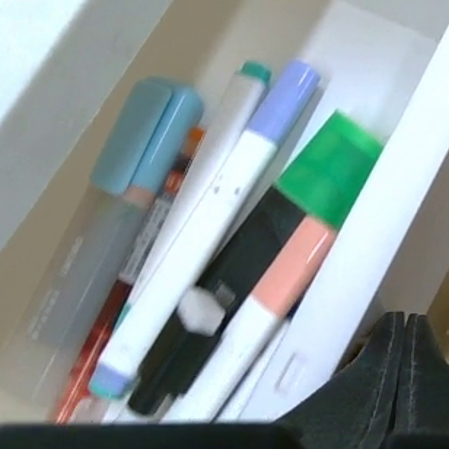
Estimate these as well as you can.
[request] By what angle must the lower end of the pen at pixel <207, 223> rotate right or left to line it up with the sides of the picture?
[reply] turn it right by 33 degrees
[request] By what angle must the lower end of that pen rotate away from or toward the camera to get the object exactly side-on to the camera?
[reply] 0 degrees
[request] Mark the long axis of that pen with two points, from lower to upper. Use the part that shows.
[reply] <98, 395> and <309, 66>
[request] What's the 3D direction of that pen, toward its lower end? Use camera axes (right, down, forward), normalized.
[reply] (-0.52, 0.85, -0.01)
